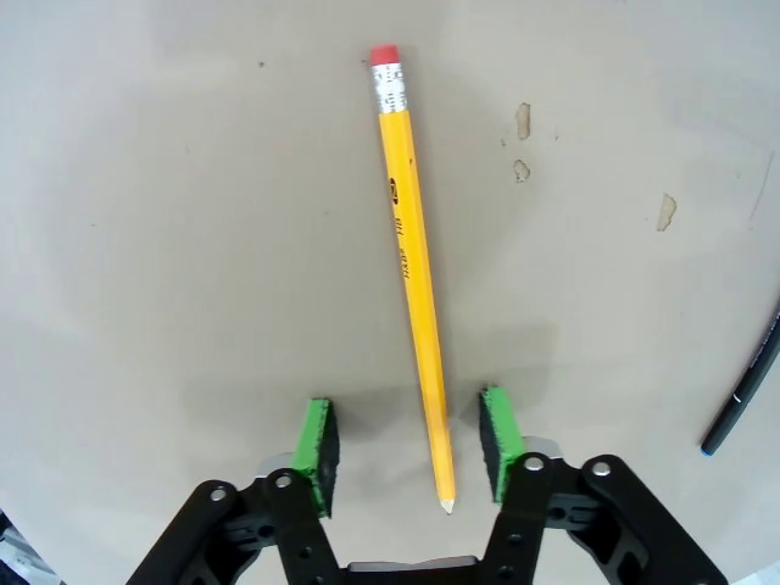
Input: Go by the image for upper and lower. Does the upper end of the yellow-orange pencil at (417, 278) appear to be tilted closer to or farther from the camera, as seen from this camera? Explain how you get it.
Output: Ends: upper (381, 46); lower (448, 512)
Axis, lower to upper (right, down, forward): (-0.16, -0.88, -0.45)
Result: Closer to the camera
